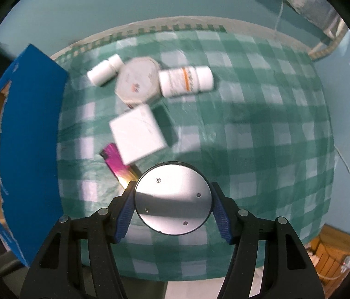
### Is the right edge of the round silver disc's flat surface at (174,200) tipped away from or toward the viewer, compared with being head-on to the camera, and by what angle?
toward by 2°

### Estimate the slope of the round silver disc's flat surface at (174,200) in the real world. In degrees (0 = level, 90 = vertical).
1°

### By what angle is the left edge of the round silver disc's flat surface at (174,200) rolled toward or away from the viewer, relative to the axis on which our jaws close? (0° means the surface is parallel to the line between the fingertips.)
away by 3°

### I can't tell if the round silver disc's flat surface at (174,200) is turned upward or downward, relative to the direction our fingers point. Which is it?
up

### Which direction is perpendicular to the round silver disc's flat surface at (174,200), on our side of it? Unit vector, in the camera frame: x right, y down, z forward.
x=-0.04, y=-0.09, z=-1.00

